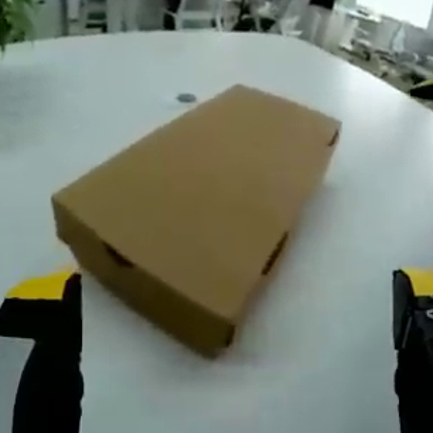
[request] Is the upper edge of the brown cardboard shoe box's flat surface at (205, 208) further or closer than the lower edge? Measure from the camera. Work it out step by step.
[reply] Normal (right, down, forward): [0.10, -0.67, -0.73]
Result: Further.
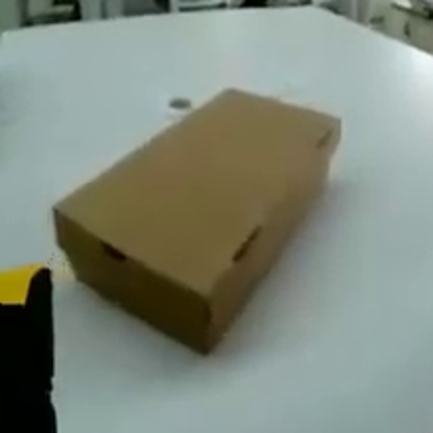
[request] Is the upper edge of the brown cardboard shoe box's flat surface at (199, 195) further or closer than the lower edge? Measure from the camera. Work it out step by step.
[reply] Normal (right, down, forward): [0.01, -0.74, -0.67]
Result: Further.
